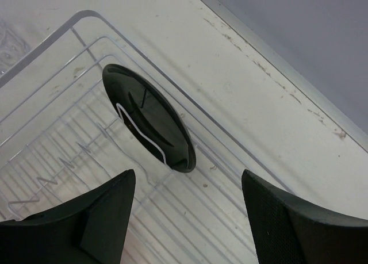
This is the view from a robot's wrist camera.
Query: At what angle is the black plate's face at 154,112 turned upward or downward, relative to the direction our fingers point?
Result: Downward by 5 degrees.
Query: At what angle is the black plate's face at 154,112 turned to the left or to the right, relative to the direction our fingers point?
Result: To the left by 40 degrees.
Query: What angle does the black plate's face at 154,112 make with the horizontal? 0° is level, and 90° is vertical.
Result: 72 degrees.
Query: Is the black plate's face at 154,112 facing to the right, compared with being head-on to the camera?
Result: No.
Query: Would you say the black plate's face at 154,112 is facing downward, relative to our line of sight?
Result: Yes.
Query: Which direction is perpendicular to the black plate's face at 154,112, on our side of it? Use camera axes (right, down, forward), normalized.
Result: [-0.65, 0.61, -0.44]
